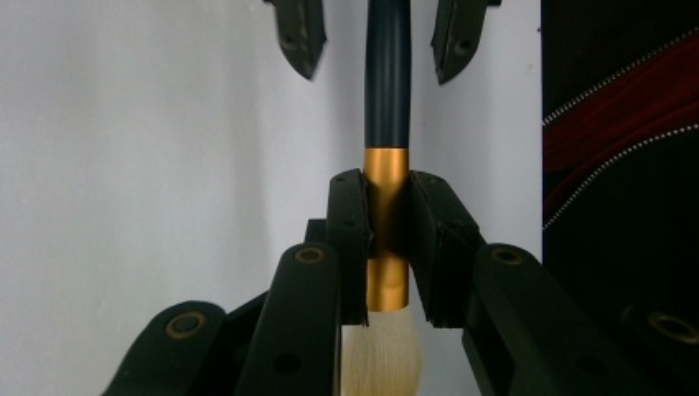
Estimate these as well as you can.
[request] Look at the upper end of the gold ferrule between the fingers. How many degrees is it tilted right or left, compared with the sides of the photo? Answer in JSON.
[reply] {"direction": "left", "degrees": 1}
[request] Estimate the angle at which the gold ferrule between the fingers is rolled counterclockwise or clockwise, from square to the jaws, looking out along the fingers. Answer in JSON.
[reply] {"direction": "counterclockwise", "degrees": 2}
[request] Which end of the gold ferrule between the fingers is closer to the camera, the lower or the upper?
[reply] the upper end
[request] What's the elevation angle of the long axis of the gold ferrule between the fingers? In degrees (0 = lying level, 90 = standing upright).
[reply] 1 degree
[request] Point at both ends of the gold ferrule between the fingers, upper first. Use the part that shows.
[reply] column 387, row 149 and column 390, row 311
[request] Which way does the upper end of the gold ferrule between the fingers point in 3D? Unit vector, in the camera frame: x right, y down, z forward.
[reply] x=-0.03, y=-0.99, z=-0.13
